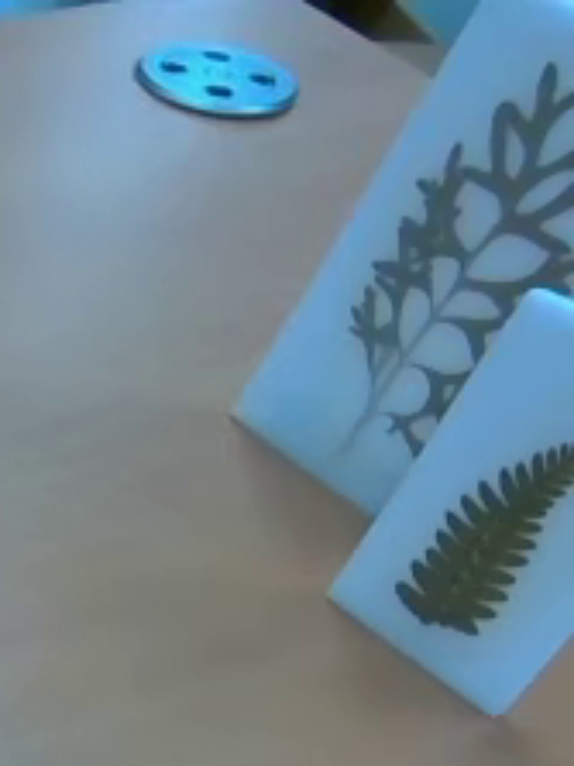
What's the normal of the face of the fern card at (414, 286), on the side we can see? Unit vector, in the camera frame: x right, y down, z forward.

(-0.57, 0.18, -0.80)

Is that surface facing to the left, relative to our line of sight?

yes

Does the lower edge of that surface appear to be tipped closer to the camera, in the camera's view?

no

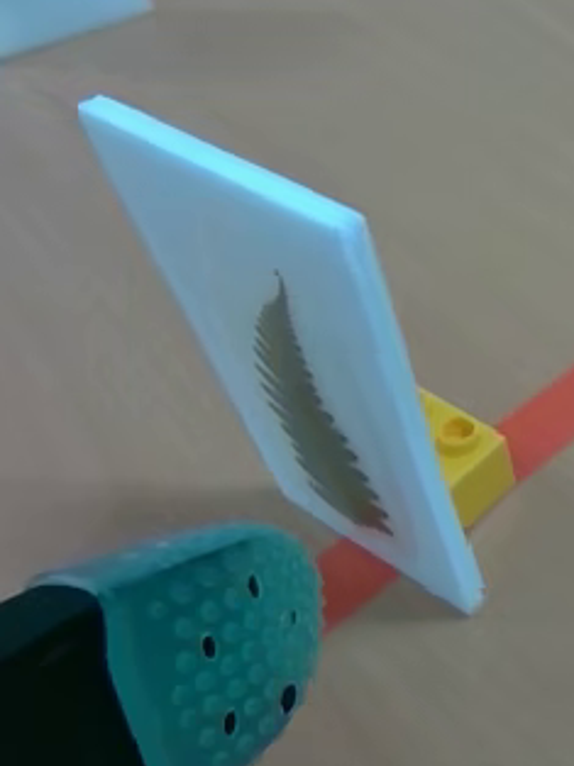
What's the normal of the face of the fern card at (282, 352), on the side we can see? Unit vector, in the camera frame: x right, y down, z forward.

(-0.73, 0.58, -0.37)

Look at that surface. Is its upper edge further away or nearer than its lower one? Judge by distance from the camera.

nearer

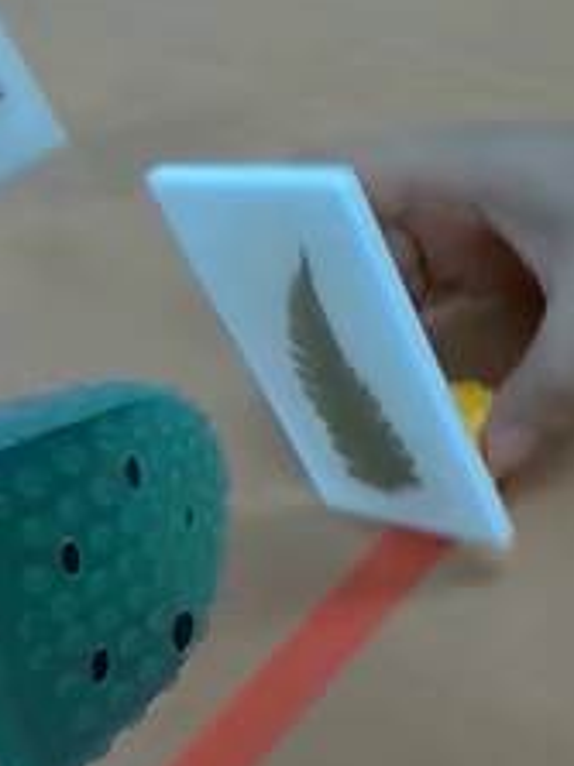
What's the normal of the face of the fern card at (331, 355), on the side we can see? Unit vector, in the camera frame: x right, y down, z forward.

(-0.60, 0.61, -0.52)

